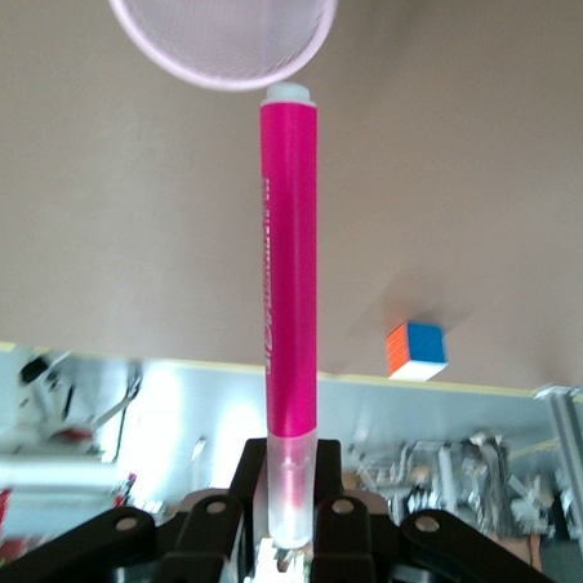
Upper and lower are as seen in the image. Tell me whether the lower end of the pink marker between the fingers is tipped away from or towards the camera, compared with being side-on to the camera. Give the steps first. Ends: lower (293, 549); upper (289, 84)
Axis, upper to lower (right, down, forward): x=0.01, y=0.96, z=0.29
Result: Away.
